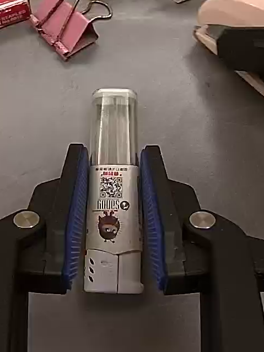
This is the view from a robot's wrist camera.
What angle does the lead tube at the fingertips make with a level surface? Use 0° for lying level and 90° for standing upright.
2°
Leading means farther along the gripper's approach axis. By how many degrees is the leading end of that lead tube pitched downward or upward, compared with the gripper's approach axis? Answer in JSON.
{"direction": "up", "degrees": 37}
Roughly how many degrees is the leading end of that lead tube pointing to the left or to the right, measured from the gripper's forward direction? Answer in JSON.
{"direction": "none", "degrees": 0}
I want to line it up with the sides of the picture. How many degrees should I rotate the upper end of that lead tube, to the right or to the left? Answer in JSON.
{"turn": "none", "degrees": 0}
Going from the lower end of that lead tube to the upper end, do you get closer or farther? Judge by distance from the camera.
Farther
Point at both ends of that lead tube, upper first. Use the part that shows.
(112, 88) and (112, 293)
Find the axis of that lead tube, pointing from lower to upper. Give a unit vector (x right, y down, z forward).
(-0.03, -0.94, 0.33)
